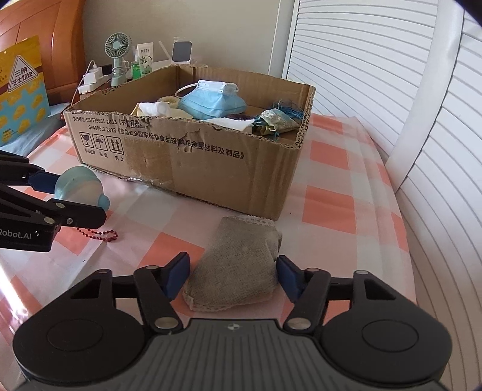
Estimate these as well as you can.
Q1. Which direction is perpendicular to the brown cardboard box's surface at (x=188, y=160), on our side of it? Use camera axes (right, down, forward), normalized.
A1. (-0.31, 0.62, -0.72)

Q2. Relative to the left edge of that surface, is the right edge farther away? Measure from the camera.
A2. No

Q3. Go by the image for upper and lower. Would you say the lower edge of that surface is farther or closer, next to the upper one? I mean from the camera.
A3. Farther

